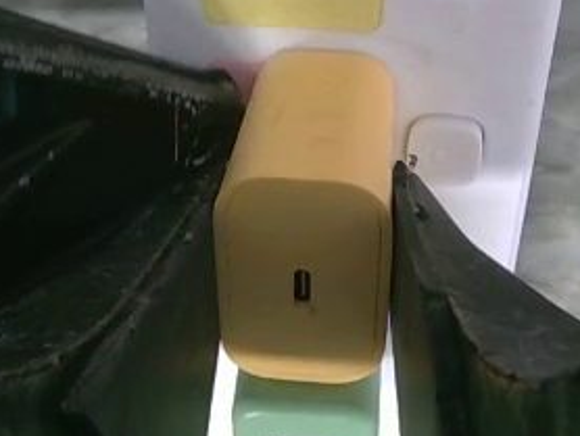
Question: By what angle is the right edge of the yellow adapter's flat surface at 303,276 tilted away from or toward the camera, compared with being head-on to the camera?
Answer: 6° toward

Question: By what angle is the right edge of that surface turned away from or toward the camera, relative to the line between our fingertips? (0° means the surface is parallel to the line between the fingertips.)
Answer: 3° toward

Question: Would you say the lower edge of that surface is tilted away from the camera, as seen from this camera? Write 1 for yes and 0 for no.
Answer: 1

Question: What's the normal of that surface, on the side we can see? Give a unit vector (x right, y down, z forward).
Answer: [-0.10, 0.56, -0.82]

